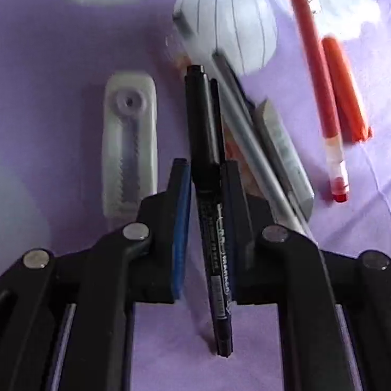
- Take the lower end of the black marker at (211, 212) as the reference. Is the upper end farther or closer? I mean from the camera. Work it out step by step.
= Ends: upper (198, 65); lower (225, 356)
Axis, lower to upper (right, down, forward): (-0.09, -0.97, -0.24)
Result: Closer.
